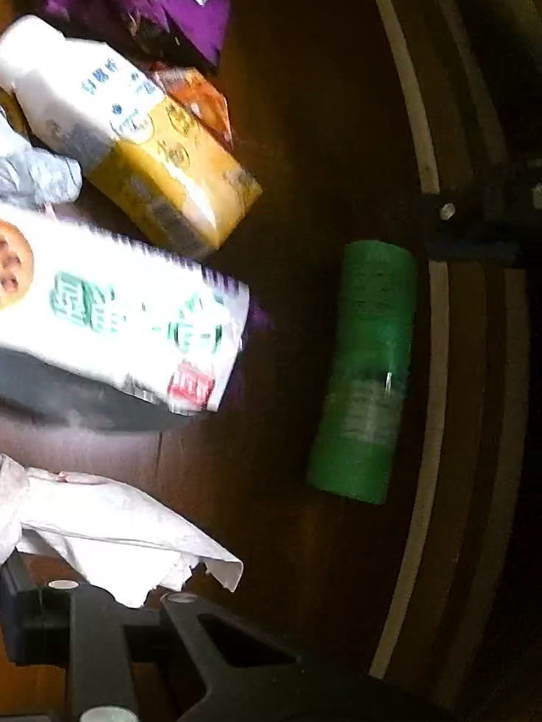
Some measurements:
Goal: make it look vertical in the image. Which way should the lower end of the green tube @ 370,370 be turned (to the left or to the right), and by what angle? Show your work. Ends: lower 343,497; upper 383,241
Result: turn it right by 9°
